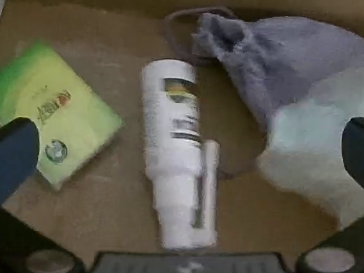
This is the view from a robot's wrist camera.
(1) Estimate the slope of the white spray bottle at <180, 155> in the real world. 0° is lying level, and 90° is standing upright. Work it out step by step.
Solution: Ends: upper <169, 58>; lower <191, 251>
Axis, lower to upper (right, down, forward): x=-0.11, y=-0.98, z=0.15
Up: x=0.17, y=-0.33, z=-0.93
Result: 9 deg
